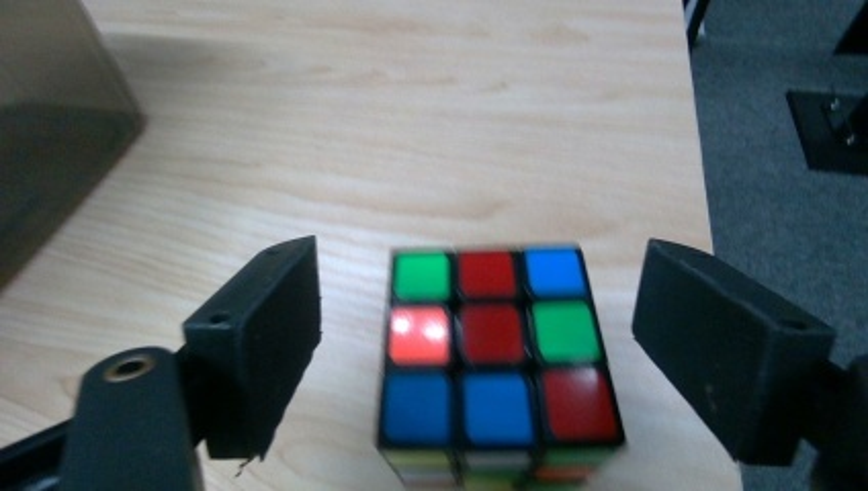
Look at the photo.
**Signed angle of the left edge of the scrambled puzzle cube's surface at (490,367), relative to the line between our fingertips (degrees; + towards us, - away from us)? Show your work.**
Normal (right, down, forward): (-0.07, -0.59, -0.80)
Line between the fingertips: (1.00, 0.01, 0.01)
Result: -5

